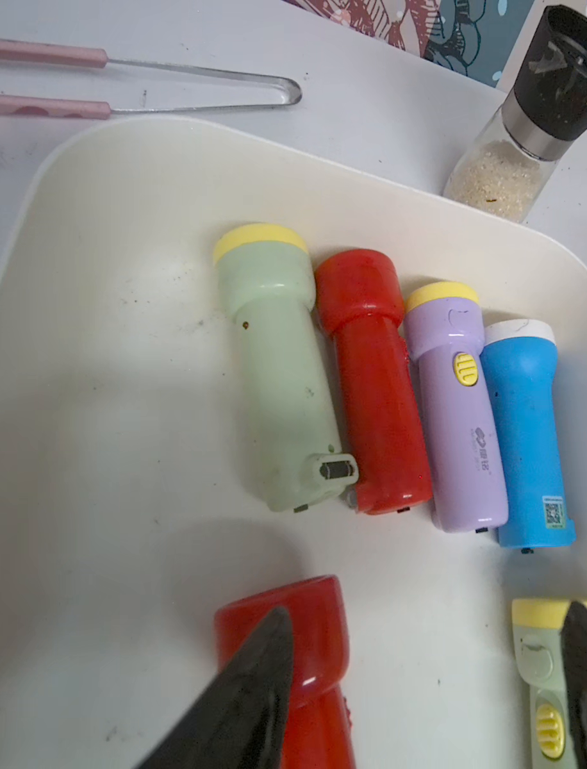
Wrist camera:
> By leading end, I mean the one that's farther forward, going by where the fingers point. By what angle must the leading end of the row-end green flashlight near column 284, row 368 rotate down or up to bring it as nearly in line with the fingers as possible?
Turn it 47 degrees down.
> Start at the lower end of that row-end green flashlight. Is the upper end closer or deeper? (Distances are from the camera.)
Deeper.
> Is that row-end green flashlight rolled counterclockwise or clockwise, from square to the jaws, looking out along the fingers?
Counterclockwise.
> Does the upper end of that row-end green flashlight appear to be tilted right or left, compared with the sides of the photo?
Left.
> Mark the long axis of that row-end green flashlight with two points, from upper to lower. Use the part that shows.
column 259, row 223 and column 307, row 508
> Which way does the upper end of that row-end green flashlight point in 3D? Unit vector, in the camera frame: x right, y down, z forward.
(-0.17, -0.93, 0.32)
